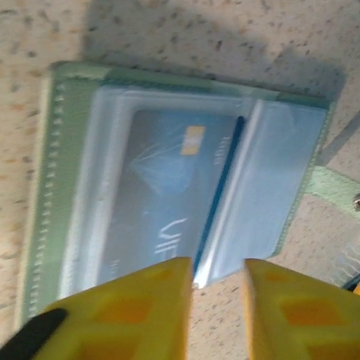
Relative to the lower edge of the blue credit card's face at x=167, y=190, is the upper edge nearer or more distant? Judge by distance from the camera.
nearer
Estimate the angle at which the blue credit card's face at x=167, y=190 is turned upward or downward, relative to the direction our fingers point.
down by 7 degrees
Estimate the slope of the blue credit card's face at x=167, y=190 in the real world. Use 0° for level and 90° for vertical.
1 degree
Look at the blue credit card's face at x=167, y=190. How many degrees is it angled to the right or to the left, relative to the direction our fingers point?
right by 44 degrees
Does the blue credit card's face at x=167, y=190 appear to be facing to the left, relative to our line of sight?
no
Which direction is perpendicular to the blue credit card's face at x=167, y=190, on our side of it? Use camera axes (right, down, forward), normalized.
x=0.62, y=0.45, z=-0.64
